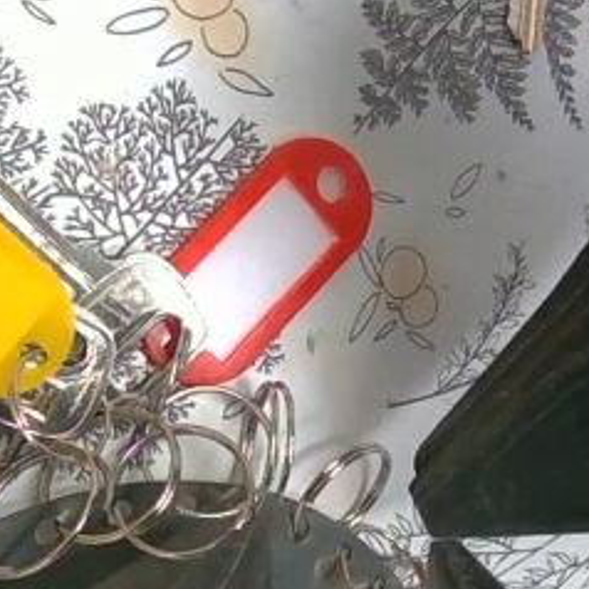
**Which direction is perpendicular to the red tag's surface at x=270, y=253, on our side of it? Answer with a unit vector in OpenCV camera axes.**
[0.49, 0.09, -0.87]

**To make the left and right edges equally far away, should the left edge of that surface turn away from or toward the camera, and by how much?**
Turn it 28 deg away from the camera

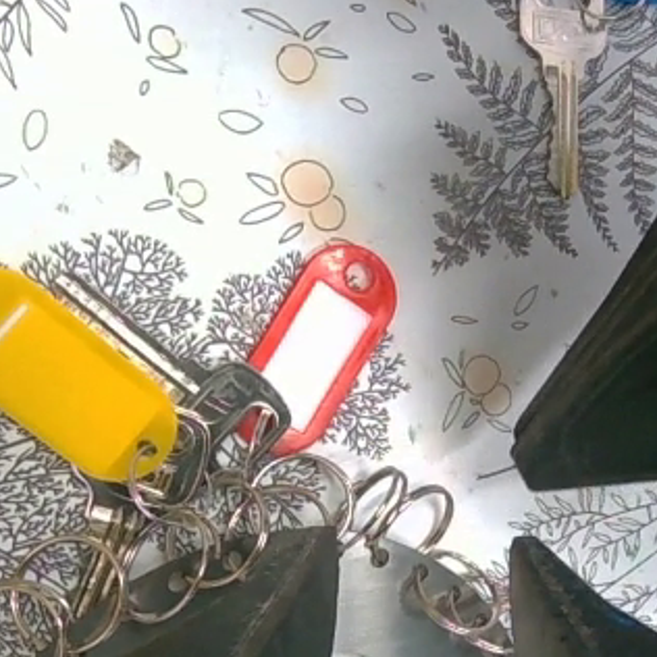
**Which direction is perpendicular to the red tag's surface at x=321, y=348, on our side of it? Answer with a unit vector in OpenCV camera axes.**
[0.29, -0.02, -0.96]

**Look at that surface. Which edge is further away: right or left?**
The right edge

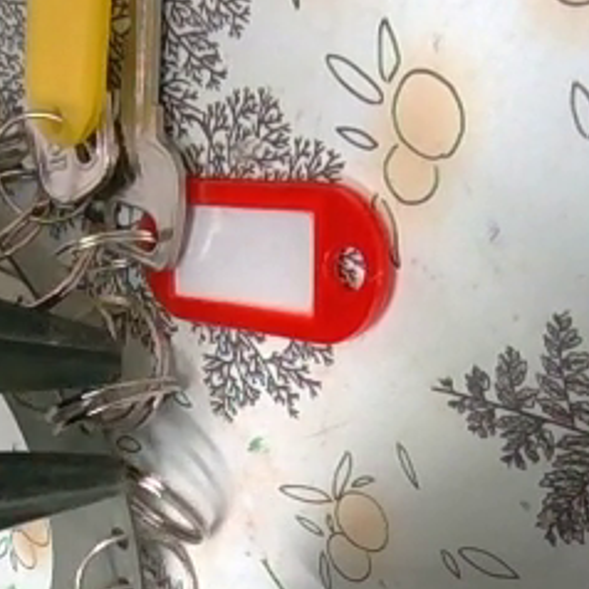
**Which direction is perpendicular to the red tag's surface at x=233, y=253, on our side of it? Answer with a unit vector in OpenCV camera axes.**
[-0.67, 0.13, -0.73]

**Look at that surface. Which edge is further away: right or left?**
The left edge

